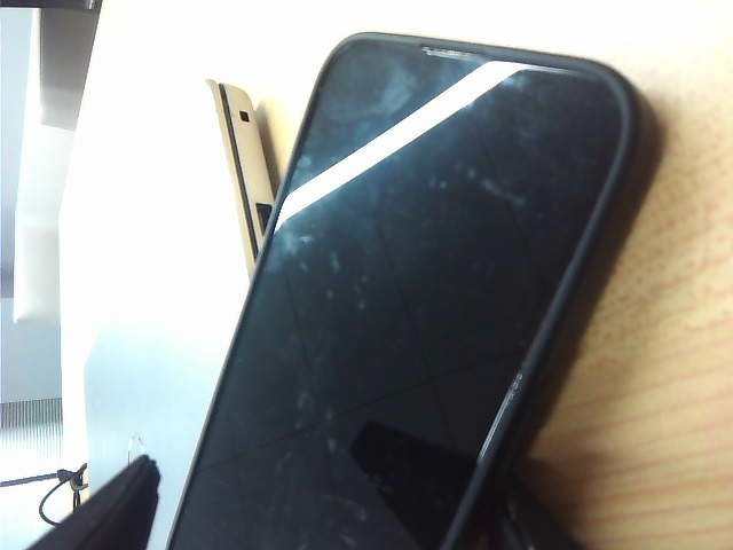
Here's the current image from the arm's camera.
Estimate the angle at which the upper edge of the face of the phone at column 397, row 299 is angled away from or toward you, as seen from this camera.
4 degrees away
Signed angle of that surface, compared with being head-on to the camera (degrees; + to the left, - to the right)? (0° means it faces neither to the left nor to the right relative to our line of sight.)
41
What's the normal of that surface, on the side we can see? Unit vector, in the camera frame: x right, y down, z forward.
(-0.70, -0.09, -0.71)
